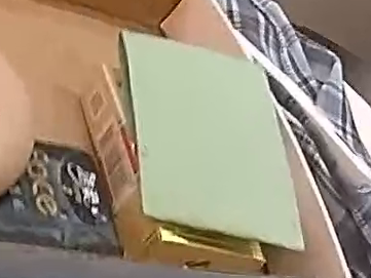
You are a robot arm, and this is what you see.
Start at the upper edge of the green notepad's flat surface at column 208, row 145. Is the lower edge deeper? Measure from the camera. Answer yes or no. no
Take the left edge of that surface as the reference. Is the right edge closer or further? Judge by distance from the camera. further
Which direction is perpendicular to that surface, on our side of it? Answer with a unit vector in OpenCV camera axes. [0.37, -0.61, -0.70]
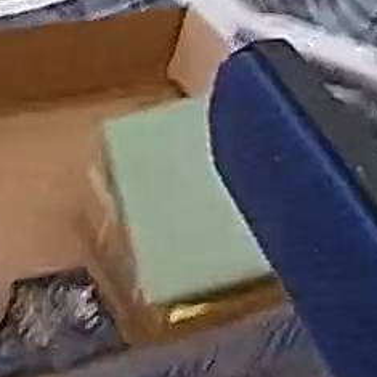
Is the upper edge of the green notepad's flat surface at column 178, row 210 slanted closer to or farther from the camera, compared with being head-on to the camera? farther
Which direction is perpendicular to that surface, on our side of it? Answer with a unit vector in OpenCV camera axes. [-0.03, -0.65, -0.76]
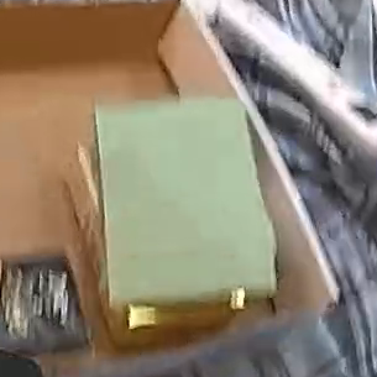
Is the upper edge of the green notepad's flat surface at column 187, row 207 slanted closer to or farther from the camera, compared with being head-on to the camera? farther
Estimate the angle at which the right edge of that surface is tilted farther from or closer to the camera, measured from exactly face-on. 8 degrees farther
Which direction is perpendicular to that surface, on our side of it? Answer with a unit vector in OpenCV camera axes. [0.12, -0.48, -0.87]
